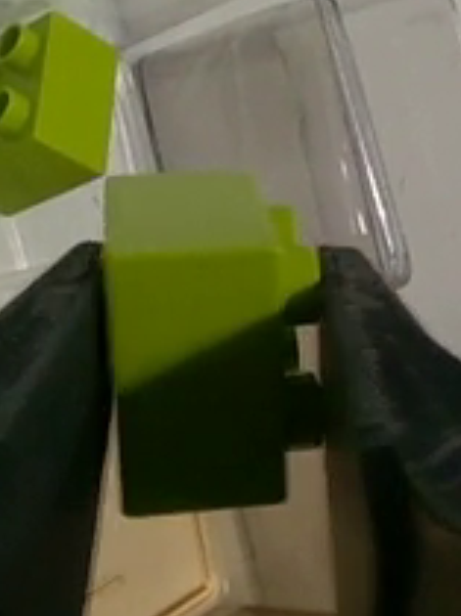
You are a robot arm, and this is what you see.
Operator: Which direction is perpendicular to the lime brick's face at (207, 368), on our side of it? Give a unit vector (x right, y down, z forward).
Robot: (0.09, 0.29, -0.95)
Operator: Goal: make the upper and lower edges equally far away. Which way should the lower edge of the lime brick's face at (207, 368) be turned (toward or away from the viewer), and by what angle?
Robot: turn it 20 degrees toward the viewer
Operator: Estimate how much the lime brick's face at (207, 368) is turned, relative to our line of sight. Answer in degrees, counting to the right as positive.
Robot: 4
